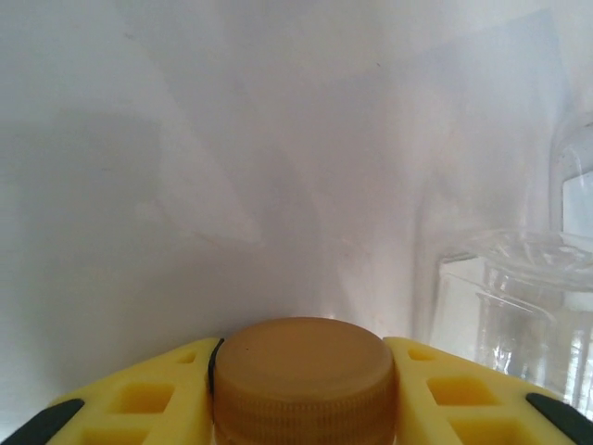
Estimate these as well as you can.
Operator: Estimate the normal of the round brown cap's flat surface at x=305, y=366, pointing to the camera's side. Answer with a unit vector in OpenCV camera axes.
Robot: x=0.01, y=-0.98, z=-0.21
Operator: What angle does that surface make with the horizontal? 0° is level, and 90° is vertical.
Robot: 87°.
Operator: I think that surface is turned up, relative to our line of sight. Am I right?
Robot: Yes.
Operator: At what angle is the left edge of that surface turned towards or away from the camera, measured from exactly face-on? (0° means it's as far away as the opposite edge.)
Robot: 2° towards.
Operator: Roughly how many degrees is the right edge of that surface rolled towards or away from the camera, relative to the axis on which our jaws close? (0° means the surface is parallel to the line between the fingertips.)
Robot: 2° away.
